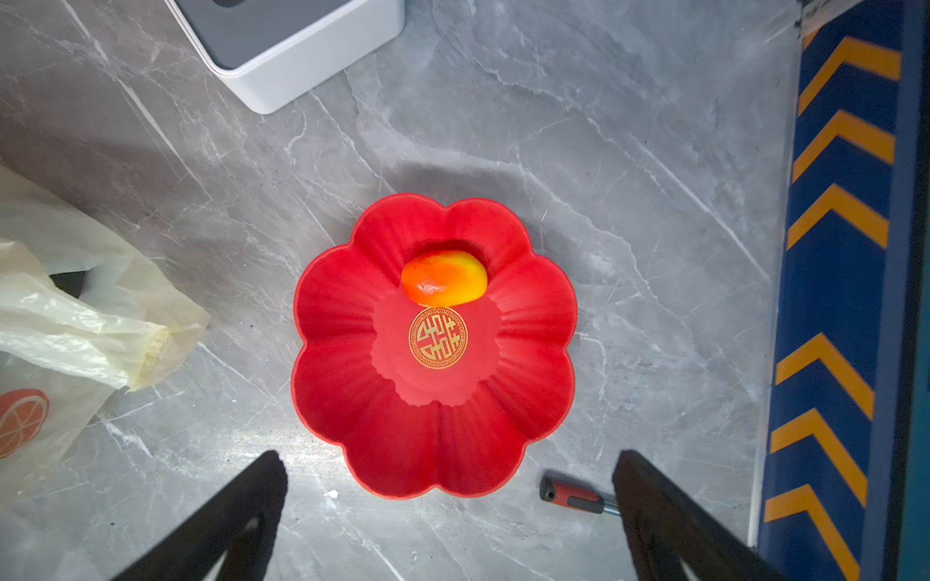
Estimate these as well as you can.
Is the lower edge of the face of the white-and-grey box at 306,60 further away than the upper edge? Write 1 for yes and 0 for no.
1
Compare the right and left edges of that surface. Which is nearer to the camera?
The left edge.
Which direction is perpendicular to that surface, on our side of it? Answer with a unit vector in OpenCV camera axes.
[0.54, 0.83, 0.09]
